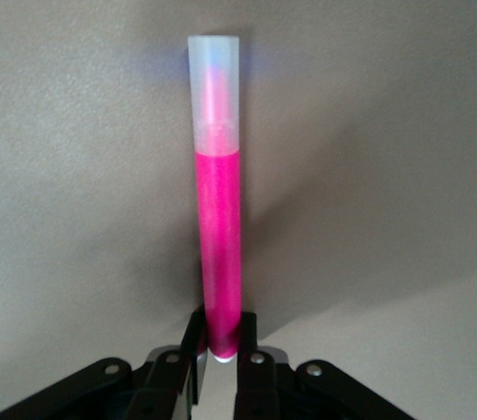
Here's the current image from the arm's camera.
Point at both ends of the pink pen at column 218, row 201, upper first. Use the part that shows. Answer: column 211, row 36 and column 226, row 361
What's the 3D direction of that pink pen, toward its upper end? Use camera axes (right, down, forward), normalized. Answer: (-0.02, -0.90, -0.43)
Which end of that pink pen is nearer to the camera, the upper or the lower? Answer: Upper
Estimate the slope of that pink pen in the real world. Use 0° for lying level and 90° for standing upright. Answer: 1 deg
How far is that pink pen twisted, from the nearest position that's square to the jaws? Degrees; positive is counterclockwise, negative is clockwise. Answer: 0
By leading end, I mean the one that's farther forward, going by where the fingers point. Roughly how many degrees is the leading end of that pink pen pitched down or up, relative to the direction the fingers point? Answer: Down by 71 deg
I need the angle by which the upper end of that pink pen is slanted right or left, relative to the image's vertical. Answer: Left by 3 deg
